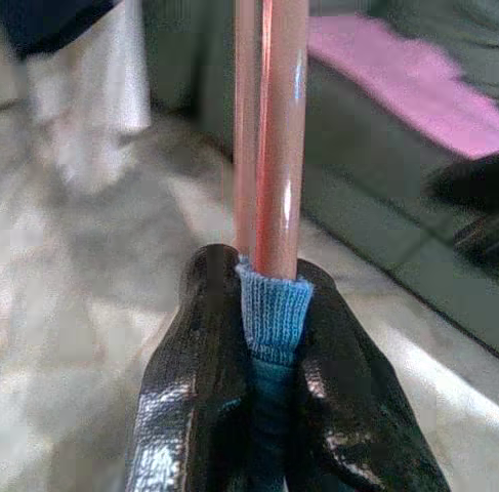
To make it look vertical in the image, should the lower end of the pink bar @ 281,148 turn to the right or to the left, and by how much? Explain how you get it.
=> Ends: lower 275,277; upper 287,0
Result: turn it 2 degrees right
